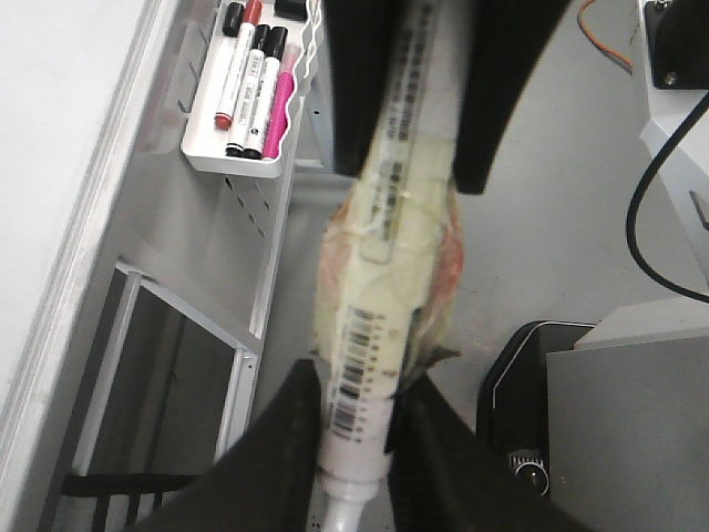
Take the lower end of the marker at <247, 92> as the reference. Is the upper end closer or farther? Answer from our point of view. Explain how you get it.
Ends: upper <263, 23>; lower <232, 157>
Axis, lower to upper (right, down, forward): x=0.12, y=-0.93, z=0.35
Result: Farther.
